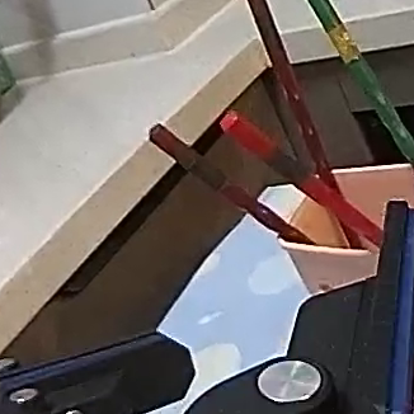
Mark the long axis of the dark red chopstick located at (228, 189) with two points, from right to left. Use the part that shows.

(307, 247) and (150, 129)

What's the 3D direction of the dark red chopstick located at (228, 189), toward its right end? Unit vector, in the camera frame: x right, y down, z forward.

x=0.76, y=0.54, z=0.36

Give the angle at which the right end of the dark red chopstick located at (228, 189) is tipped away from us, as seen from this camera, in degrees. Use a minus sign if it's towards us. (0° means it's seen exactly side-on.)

22

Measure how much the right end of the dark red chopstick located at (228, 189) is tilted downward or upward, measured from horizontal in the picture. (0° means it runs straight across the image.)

37 degrees downward

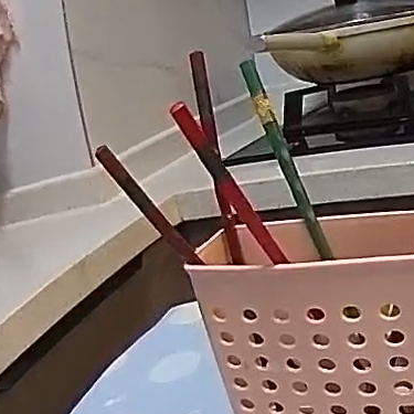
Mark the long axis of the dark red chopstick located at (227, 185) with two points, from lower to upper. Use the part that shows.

(283, 266) and (174, 104)

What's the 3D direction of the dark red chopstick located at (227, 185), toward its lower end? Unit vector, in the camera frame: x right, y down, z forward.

x=0.55, y=0.72, z=0.43

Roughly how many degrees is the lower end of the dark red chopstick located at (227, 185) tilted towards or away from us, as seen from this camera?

26 degrees away from us

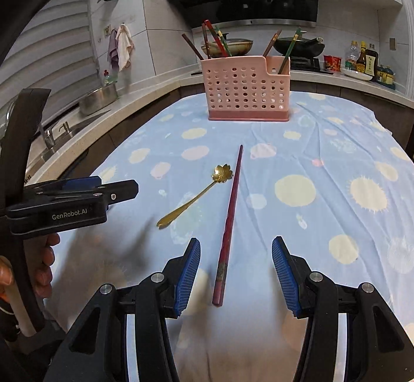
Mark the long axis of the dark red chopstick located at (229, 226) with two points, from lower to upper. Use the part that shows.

(216, 306) and (241, 145)

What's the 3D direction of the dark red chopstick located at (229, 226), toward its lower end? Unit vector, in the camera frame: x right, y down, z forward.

x=-0.21, y=0.68, z=-0.70

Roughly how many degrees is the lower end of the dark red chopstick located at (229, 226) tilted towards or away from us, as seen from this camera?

44 degrees towards us

